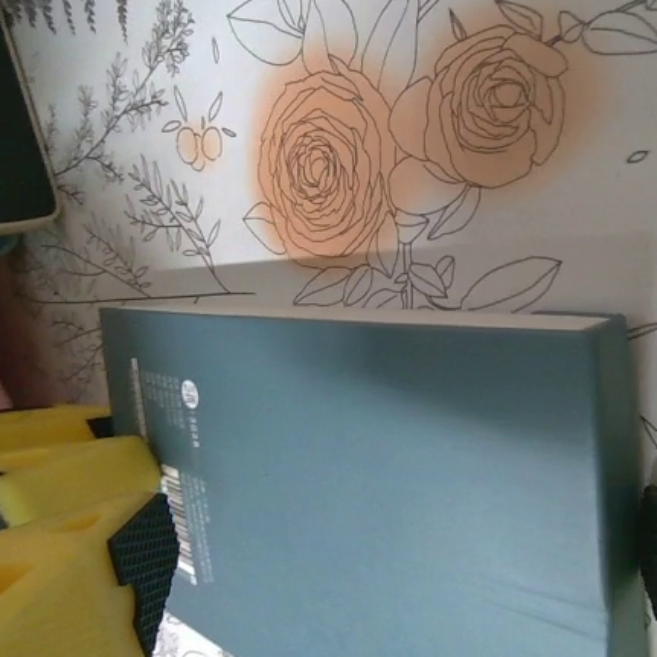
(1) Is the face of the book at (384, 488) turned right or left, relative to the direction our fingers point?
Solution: left
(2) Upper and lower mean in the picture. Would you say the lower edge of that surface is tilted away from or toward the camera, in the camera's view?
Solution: away
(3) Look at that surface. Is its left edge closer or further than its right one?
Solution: further
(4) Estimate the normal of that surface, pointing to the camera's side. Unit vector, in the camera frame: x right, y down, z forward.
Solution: x=-0.71, y=0.19, z=-0.68
